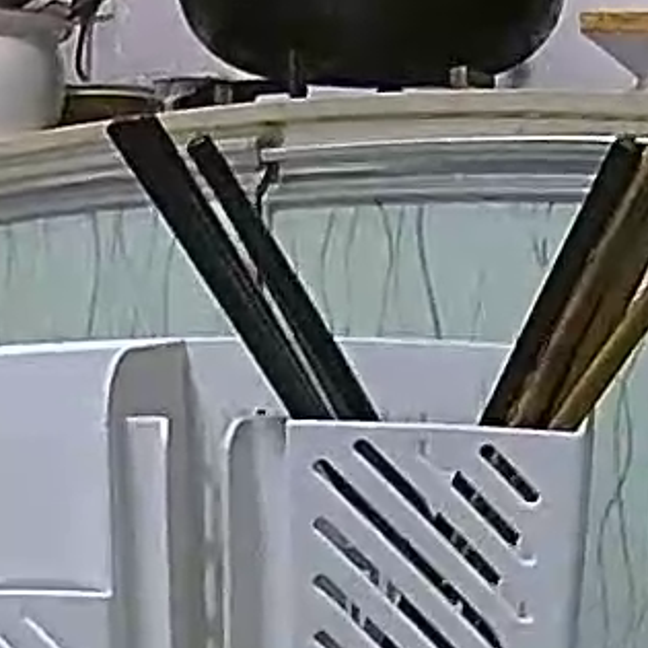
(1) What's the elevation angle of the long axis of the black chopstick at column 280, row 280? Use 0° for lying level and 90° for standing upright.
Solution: 60 degrees
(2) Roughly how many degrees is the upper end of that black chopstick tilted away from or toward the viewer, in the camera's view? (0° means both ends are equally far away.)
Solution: Toward by 10 degrees
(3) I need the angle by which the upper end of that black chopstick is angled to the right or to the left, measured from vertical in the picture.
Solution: Left by 30 degrees
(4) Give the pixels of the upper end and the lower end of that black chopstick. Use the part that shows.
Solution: column 195, row 139 and column 363, row 425
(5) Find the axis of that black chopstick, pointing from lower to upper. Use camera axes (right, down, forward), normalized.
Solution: [-0.46, -0.86, -0.21]
